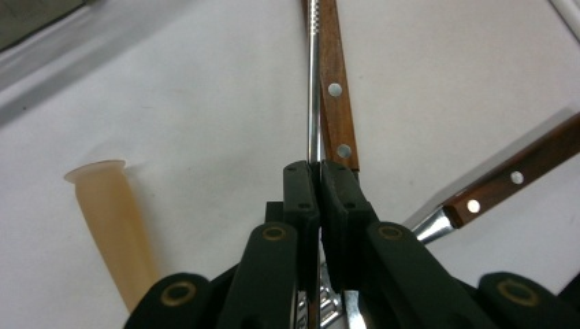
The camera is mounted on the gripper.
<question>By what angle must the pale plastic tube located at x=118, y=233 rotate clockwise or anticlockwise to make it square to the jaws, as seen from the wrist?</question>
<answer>turn it 22° clockwise</answer>
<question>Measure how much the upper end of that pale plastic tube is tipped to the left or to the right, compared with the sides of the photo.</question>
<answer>23° to the left</answer>
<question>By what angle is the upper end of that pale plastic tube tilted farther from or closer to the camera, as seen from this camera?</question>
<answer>2° closer to the camera</answer>
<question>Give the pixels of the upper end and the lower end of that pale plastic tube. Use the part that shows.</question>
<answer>x=89, y=164 and x=147, y=302</answer>
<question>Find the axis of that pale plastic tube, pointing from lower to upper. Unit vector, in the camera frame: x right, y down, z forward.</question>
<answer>x=-0.36, y=-0.93, z=-0.04</answer>
